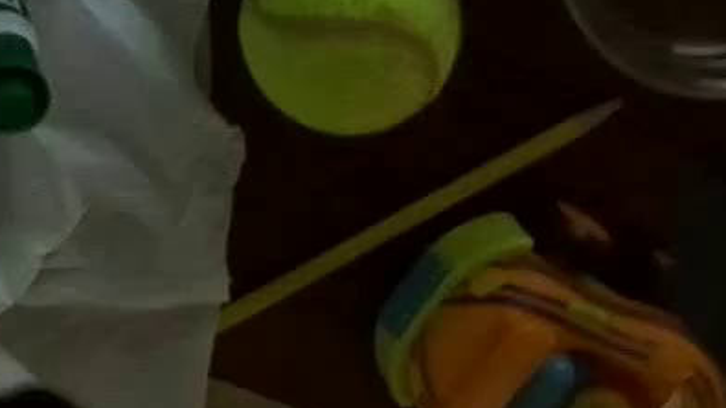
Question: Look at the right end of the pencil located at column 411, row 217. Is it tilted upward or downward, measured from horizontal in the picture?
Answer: Up.

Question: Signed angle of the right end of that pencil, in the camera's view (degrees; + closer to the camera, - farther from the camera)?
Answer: 0

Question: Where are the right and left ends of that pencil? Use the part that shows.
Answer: column 619, row 103 and column 213, row 326

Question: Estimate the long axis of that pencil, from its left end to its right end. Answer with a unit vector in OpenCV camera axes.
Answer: [0.87, -0.50, -0.02]

